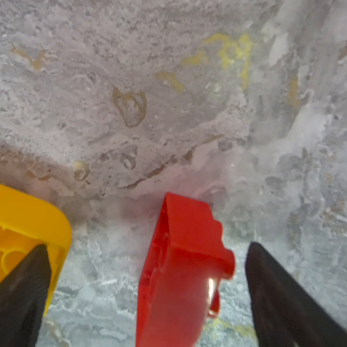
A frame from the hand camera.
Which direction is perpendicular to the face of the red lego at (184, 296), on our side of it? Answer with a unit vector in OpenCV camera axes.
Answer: [0.09, 0.46, -0.88]
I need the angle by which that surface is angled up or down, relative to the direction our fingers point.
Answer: 11 degrees up
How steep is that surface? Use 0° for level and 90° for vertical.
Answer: 2 degrees
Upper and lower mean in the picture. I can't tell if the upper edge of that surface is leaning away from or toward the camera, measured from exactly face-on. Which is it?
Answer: toward
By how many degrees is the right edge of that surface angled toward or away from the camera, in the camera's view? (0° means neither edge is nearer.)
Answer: 8 degrees away
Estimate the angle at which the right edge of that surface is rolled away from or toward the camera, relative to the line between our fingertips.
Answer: 1 degree toward
